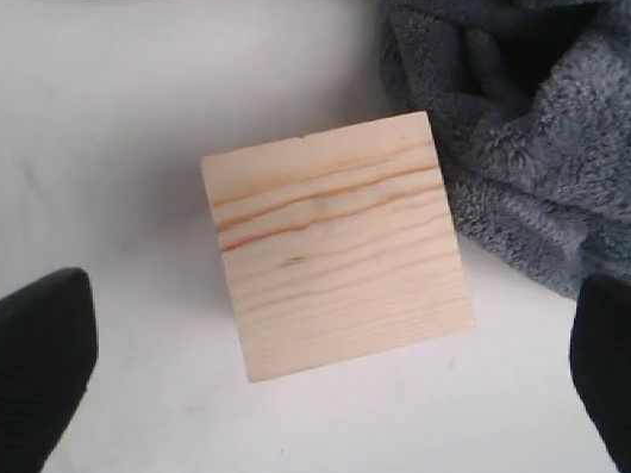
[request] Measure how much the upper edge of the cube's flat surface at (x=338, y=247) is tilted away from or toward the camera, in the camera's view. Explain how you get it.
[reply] Normal (right, down, forward): x=0.06, y=0.08, z=-1.00
Result: toward by 6 deg
